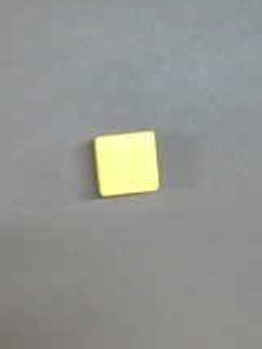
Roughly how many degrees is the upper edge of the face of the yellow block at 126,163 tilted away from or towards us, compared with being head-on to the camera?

4 degrees towards us

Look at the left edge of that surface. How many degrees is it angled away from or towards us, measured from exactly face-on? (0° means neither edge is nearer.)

0 degrees

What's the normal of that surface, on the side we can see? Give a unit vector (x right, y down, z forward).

(0.02, 0.09, -1.00)

